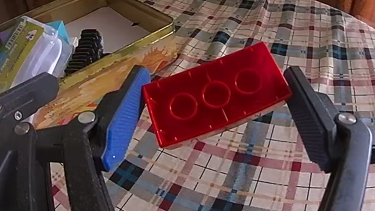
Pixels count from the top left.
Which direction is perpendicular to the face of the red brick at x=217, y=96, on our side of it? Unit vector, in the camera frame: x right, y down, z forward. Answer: [-0.18, -0.15, -0.97]
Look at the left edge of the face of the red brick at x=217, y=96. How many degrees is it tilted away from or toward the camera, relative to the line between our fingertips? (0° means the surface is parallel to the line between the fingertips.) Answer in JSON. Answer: {"direction": "away", "degrees": 5}
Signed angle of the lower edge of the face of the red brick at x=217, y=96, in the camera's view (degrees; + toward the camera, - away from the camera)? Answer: 11
